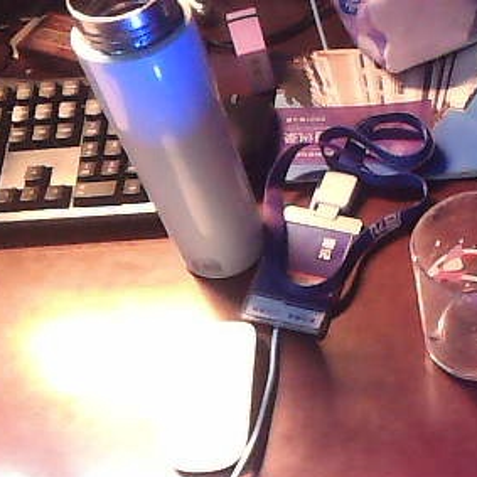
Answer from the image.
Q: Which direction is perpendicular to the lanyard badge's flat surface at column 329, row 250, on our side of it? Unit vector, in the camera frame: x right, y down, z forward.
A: (-0.23, -0.62, -0.75)
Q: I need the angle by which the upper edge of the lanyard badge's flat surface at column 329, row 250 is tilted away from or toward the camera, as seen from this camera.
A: 38° away.
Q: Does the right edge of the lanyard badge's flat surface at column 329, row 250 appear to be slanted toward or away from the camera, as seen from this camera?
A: Toward.
